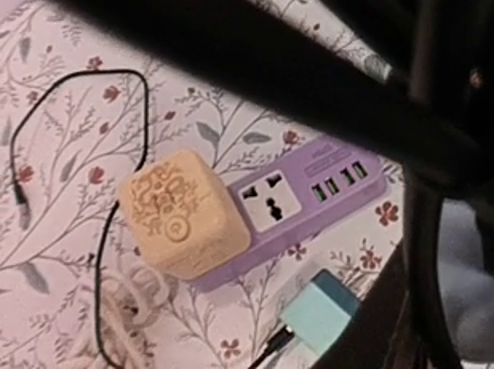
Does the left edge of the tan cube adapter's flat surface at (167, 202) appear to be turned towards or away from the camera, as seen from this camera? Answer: away from the camera
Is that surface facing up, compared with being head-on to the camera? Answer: yes
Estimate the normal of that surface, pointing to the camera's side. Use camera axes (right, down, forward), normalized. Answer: [-0.24, -0.28, -0.93]
